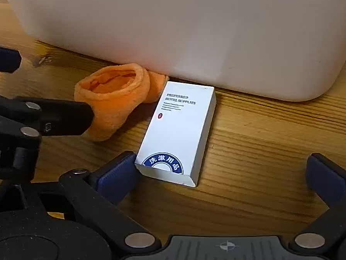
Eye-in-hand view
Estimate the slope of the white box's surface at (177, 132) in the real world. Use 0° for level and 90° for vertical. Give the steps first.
Normal (right, down, forward): (-0.18, -0.50, -0.84)
Up: (-0.12, -0.53, -0.84)
Result: 3°
